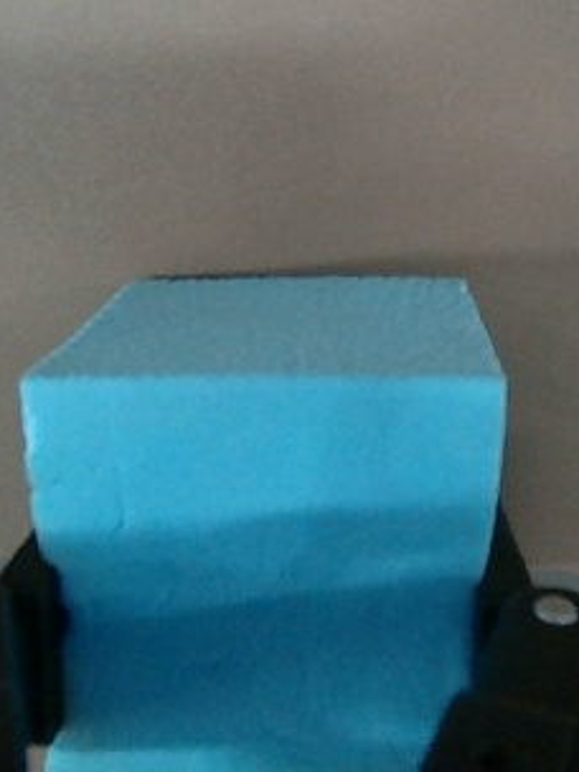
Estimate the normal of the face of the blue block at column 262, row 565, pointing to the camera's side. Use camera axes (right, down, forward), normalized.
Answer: (-0.07, 0.36, -0.93)
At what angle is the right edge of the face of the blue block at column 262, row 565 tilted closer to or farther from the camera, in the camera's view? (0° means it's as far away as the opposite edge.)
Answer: 6 degrees closer
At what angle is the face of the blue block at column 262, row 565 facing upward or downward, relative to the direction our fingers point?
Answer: 4 degrees down
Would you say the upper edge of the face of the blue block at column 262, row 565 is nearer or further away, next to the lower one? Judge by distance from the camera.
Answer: Nearer
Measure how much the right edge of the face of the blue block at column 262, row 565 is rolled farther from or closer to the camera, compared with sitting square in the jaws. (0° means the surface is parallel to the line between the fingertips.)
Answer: 1 degree closer
